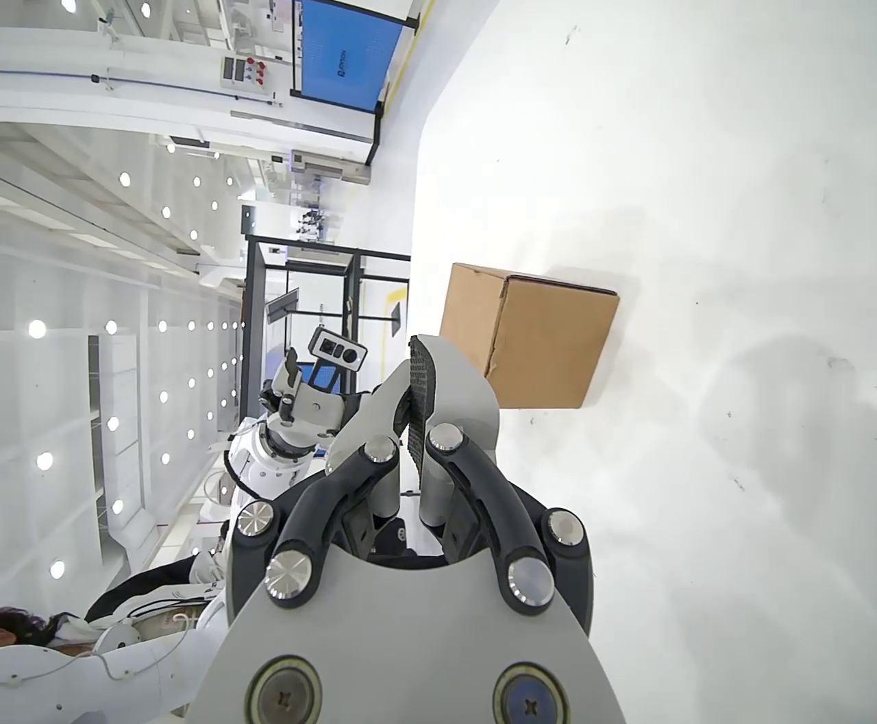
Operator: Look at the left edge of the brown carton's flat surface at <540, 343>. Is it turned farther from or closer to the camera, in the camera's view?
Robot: closer to the camera
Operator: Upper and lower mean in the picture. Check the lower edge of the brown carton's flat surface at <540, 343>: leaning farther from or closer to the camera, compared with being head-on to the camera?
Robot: farther from the camera
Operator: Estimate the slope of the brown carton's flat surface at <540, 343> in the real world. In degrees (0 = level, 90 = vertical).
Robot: 87 deg
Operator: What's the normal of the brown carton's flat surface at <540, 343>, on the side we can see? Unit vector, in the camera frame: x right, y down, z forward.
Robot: [0.28, 0.39, -0.88]
